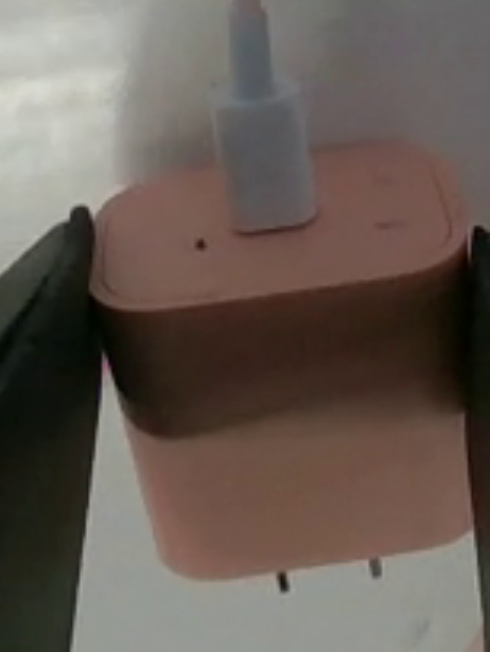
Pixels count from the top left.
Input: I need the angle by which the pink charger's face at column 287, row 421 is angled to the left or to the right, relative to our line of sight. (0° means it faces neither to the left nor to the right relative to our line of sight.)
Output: To the right by 4 degrees
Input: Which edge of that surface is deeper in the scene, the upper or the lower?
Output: The lower edge
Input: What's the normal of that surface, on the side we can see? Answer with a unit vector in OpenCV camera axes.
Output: [0.02, 0.64, -0.76]
